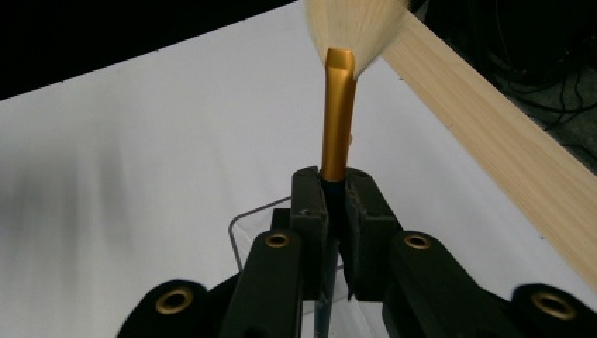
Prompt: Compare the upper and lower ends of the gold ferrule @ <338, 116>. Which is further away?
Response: lower

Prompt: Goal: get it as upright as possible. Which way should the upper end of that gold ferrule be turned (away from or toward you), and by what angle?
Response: turn it 33 degrees toward me

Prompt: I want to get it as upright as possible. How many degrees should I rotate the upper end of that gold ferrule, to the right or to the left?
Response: turn it 4 degrees left

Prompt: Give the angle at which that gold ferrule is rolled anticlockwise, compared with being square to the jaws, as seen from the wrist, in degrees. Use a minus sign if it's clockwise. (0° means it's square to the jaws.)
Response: 0

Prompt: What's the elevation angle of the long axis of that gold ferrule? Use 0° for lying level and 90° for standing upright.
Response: 57 degrees

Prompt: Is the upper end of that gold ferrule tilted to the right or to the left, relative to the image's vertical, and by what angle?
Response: 4 degrees right

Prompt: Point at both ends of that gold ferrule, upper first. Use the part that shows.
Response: <343, 48> and <333, 180>

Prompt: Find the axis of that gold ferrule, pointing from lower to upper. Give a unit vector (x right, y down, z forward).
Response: (0.01, -0.89, -0.45)

